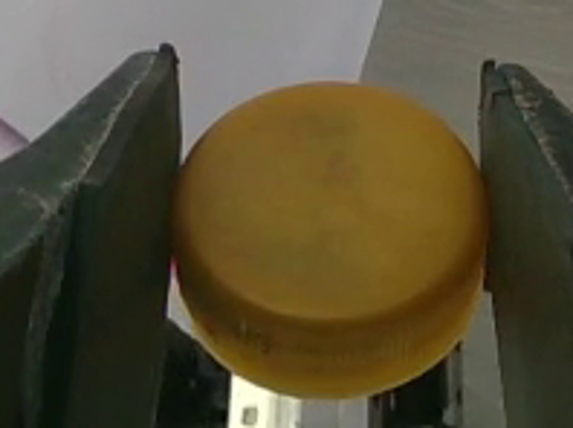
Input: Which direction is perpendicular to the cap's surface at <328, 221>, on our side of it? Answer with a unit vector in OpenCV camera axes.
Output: x=-0.03, y=-0.57, z=-0.82
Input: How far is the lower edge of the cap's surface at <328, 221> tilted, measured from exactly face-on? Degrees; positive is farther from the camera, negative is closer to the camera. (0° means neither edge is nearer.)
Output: -34
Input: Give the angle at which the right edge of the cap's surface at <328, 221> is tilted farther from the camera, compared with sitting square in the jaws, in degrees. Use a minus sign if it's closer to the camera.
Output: 1
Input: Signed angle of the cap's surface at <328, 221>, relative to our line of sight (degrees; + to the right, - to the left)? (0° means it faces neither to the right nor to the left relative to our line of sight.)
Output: 0
